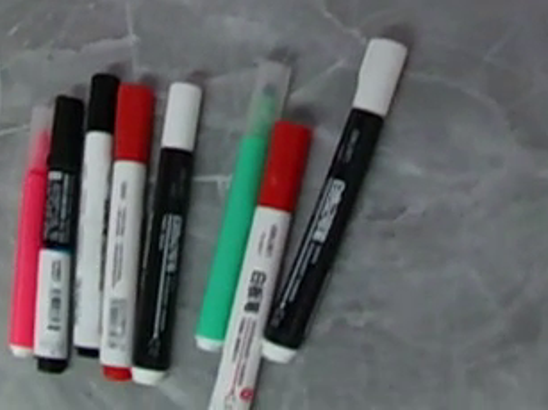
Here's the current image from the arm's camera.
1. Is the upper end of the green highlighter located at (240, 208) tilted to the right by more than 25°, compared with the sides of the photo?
Nope
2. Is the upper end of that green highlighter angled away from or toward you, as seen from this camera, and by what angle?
Away from me by 3°
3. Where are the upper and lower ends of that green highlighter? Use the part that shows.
(275, 61) and (205, 350)
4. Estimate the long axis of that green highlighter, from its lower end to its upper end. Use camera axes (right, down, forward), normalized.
x=0.22, y=-0.97, z=0.07
